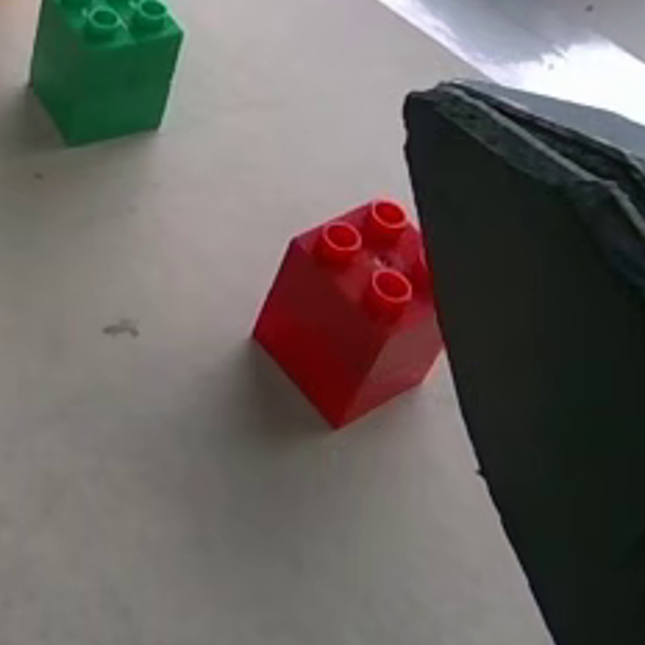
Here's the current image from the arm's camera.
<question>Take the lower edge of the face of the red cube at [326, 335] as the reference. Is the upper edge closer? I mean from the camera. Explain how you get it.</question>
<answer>Normal (right, down, forward): (-0.61, 0.26, -0.75)
Result: yes</answer>
